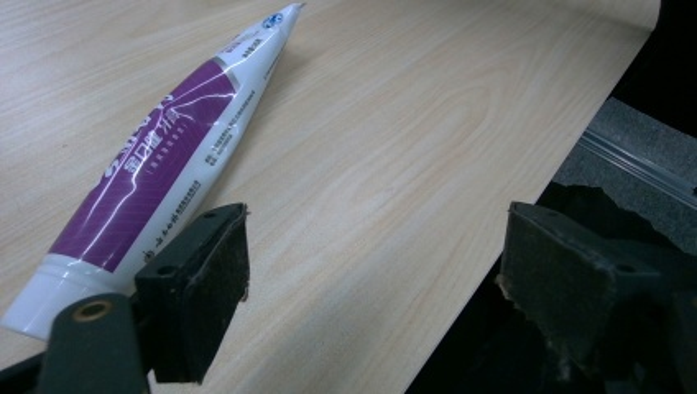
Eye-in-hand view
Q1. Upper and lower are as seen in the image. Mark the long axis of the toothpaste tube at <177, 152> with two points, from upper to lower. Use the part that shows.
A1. <297, 1> and <32, 336>

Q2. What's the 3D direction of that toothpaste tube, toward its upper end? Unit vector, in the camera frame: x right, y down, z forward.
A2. [0.31, -0.79, 0.53]

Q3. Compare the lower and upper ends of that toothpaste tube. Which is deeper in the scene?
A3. upper

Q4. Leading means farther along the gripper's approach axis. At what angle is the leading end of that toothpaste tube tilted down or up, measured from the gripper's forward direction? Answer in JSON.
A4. {"direction": "up", "degrees": 38}

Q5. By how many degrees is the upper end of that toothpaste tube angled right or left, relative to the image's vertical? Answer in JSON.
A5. {"direction": "right", "degrees": 38}

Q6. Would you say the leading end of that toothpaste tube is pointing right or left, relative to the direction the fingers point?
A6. right

